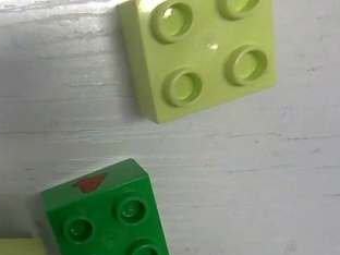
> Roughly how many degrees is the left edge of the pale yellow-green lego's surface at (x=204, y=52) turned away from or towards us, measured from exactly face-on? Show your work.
Normal (right, down, forward): x=0.30, y=0.20, z=-0.93
Result: 21 degrees towards us
